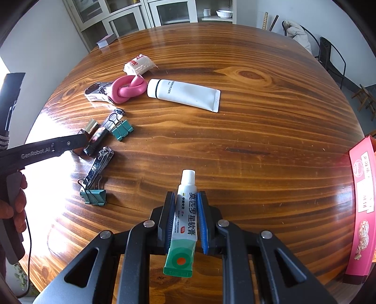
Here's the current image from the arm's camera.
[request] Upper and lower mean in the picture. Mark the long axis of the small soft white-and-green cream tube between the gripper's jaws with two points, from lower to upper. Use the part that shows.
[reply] (179, 277) and (189, 169)
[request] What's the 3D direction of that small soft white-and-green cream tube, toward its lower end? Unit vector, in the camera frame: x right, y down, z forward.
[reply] [-0.07, 0.65, -0.76]
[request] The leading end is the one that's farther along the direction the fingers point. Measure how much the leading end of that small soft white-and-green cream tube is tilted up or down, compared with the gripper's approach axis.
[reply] 29° up.
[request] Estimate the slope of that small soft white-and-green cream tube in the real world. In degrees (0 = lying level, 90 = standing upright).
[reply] 23°.
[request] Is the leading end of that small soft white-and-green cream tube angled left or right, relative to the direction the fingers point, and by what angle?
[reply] 5° right.
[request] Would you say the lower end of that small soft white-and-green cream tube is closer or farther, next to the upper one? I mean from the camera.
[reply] Closer.
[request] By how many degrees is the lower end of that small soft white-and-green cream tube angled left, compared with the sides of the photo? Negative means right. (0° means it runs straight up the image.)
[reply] 5
